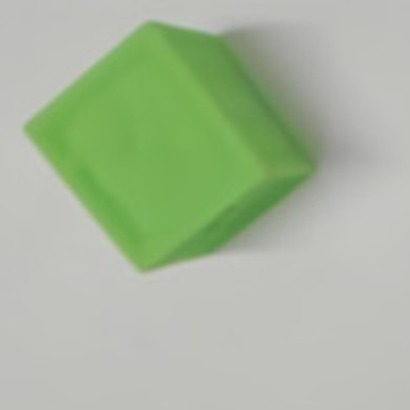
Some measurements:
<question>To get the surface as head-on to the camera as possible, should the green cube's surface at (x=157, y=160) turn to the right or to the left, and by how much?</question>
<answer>turn it right by 23°</answer>
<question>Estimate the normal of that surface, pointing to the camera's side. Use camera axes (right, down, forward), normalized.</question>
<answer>x=-0.36, y=0.07, z=-0.93</answer>
